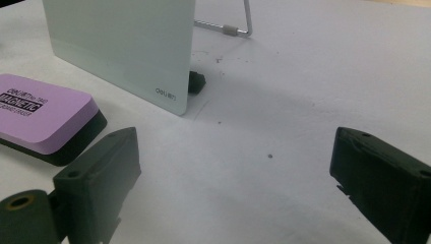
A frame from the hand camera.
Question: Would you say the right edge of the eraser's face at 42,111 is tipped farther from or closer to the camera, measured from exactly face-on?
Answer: closer to the camera

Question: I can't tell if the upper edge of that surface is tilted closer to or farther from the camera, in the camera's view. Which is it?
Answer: farther from the camera

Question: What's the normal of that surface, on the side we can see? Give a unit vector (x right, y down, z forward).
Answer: [-0.07, -0.69, -0.72]

